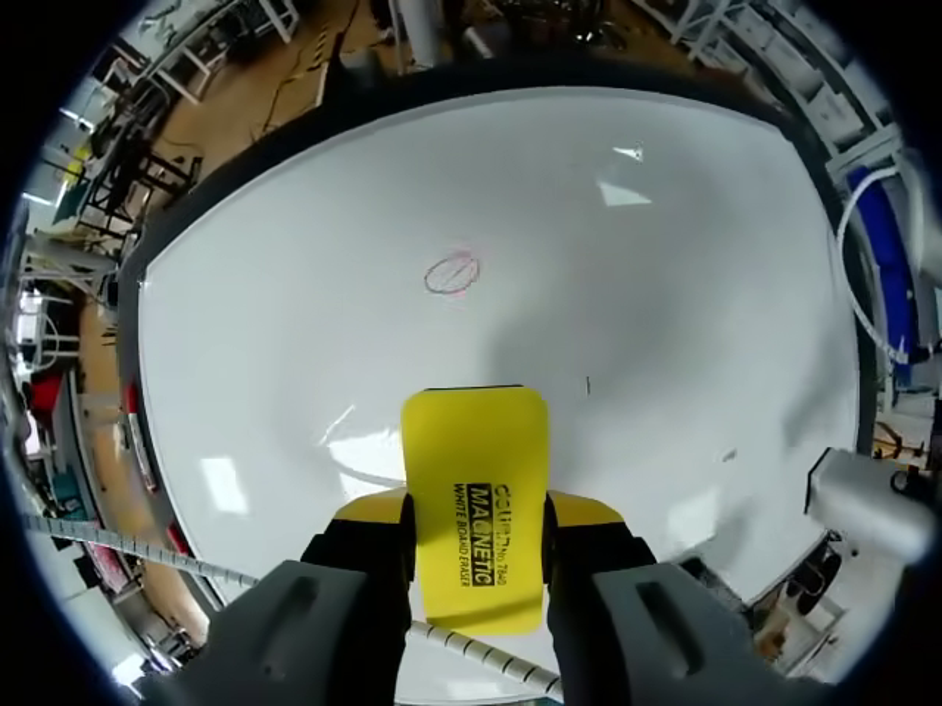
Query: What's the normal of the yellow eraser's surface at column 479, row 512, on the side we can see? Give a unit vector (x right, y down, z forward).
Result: [-0.06, -0.11, -0.99]
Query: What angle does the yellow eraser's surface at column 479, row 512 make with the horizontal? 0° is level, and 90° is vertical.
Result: 5°
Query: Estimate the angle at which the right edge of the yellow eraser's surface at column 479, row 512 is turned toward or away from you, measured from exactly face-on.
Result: Toward me by 2°
